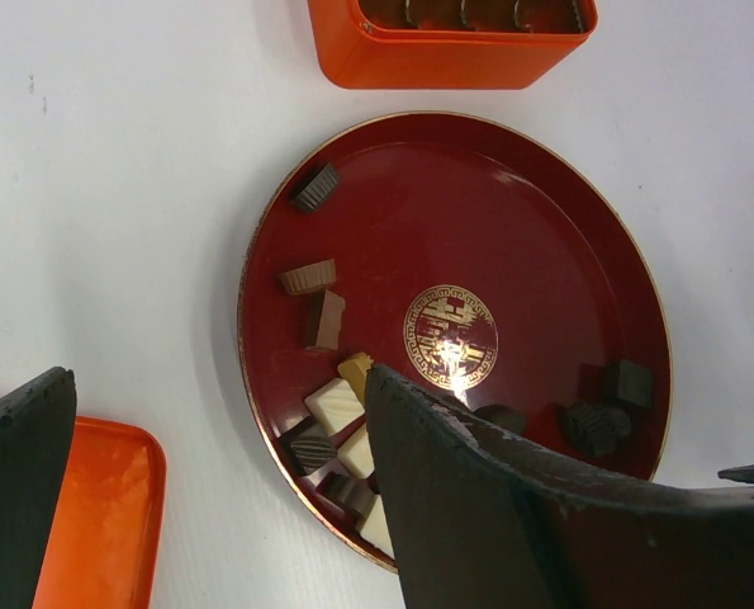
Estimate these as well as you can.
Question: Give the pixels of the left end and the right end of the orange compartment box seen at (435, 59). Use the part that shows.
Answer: (304, 56) and (585, 63)

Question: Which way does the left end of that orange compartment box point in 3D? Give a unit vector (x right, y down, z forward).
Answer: (-0.90, 0.06, -0.43)

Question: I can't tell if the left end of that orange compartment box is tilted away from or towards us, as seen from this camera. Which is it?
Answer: towards us

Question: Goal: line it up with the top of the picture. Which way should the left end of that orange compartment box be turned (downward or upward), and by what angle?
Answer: turn it 1° downward

